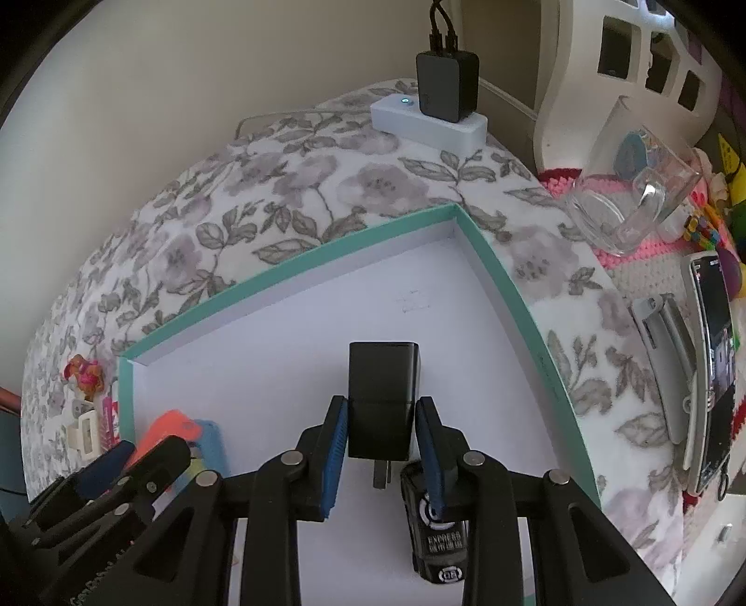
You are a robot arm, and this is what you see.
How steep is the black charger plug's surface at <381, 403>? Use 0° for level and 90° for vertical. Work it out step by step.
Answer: Normal (right, down, forward): x=-0.16, y=-0.28, z=-0.95
Up: x=-0.18, y=-0.44, z=-0.88
Result: 10°
